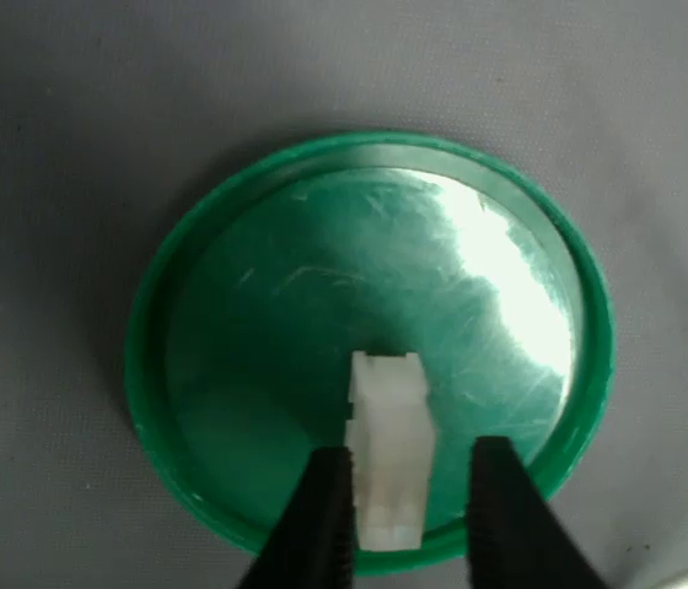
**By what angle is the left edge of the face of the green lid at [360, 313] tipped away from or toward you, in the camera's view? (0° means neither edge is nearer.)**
2° toward me.

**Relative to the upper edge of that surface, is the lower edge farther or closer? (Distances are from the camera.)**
Farther.

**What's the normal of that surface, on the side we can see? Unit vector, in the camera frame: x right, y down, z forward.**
x=0.01, y=0.34, z=-0.94

